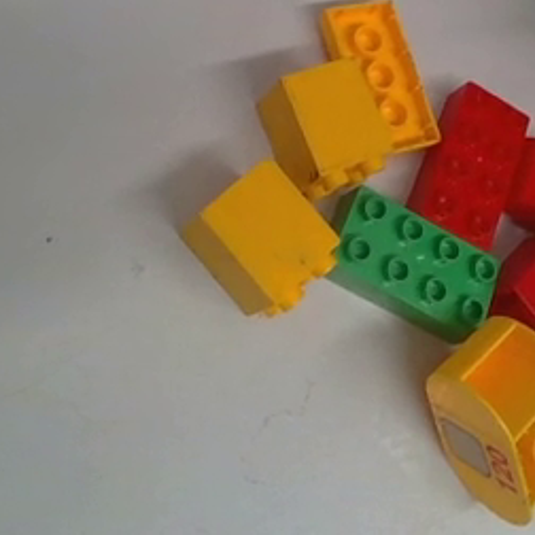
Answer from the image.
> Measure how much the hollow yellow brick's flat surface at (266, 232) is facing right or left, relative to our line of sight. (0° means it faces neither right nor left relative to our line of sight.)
Right by 16 degrees
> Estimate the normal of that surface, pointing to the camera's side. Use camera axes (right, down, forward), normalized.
x=0.27, y=-0.15, z=-0.95
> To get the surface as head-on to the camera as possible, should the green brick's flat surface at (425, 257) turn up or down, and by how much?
Turn it down by 9 degrees
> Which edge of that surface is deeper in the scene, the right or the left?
Right
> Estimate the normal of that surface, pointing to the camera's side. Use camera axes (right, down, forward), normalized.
x=0.28, y=-0.12, z=-0.95
